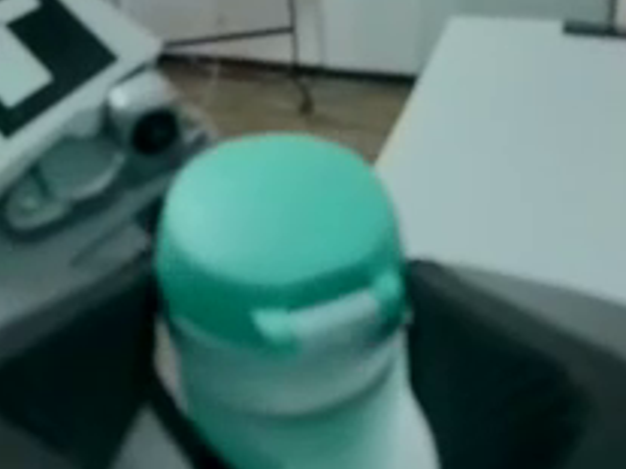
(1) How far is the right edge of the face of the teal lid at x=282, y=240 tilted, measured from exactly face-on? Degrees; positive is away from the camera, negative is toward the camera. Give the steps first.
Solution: Normal (right, down, forward): (0.15, -0.45, -0.88)
Result: 6
